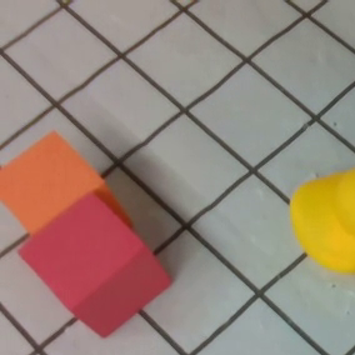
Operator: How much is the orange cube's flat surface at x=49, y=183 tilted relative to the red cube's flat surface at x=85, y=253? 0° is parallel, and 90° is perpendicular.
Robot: 4°
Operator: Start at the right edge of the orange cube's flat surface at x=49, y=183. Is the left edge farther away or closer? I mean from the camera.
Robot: Farther away
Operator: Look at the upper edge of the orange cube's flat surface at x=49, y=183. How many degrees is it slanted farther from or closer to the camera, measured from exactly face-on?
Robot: 34° farther from the camera
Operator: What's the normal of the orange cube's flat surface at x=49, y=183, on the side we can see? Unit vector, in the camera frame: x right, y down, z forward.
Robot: x=-0.31, y=-0.52, z=-0.80
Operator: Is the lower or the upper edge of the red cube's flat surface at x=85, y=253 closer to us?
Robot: The lower edge
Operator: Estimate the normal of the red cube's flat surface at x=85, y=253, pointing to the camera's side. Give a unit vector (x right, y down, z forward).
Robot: x=-0.29, y=-0.45, z=-0.84
